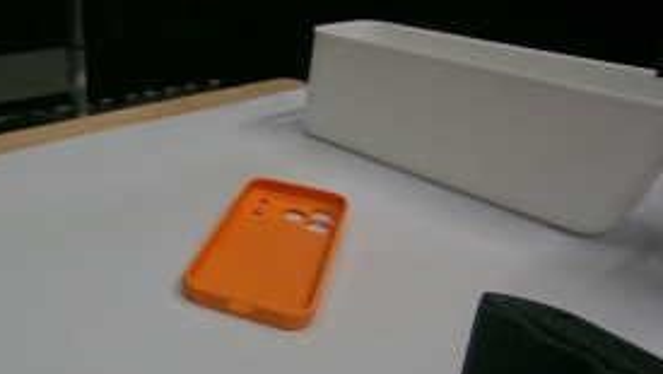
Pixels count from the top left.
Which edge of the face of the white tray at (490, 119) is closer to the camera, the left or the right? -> right
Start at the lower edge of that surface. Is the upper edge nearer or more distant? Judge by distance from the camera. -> nearer
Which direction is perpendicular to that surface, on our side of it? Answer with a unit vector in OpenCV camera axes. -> x=-0.56, y=0.27, z=-0.78
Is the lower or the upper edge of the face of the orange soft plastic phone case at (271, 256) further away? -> upper
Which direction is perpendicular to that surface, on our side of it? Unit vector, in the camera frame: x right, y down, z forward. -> x=0.20, y=-0.89, z=-0.41
